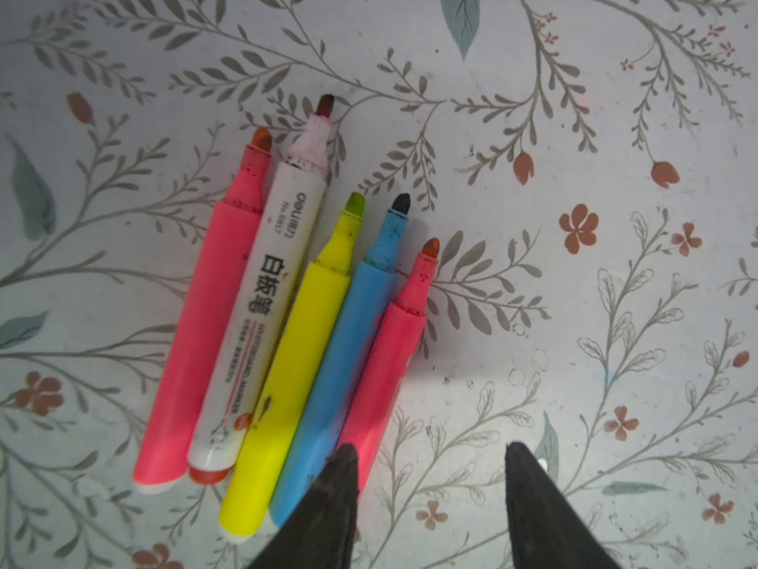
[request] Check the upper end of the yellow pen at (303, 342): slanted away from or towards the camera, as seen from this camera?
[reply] towards
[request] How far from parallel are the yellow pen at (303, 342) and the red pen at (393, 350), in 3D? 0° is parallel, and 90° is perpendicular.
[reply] 4°
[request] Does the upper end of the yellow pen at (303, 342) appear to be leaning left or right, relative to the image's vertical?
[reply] right
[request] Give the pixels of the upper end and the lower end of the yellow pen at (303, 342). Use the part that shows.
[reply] (358, 194) and (231, 537)
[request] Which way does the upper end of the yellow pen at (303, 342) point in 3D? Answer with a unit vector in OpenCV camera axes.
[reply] x=0.36, y=-0.92, z=-0.13
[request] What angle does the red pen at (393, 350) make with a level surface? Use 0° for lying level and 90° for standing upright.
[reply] 6°
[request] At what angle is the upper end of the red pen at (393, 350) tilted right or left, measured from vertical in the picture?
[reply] right by 20°
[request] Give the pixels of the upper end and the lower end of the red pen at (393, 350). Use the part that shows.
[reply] (435, 237) and (343, 485)
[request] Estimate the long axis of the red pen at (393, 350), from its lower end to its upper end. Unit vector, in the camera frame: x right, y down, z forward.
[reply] x=0.36, y=-0.93, z=-0.06
